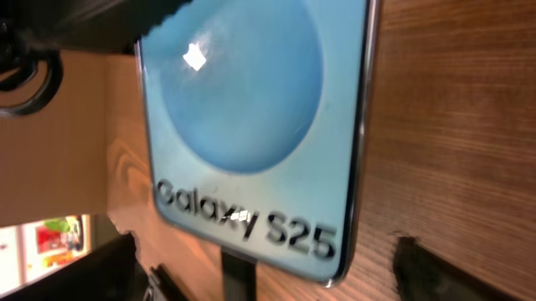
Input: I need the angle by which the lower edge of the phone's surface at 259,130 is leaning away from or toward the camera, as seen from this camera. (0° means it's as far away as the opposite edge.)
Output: Away by 10 degrees
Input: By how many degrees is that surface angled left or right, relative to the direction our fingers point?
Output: Left by 31 degrees
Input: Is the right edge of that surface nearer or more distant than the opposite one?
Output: Nearer
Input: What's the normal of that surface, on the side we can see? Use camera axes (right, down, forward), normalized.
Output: [-0.51, 0.22, -0.84]
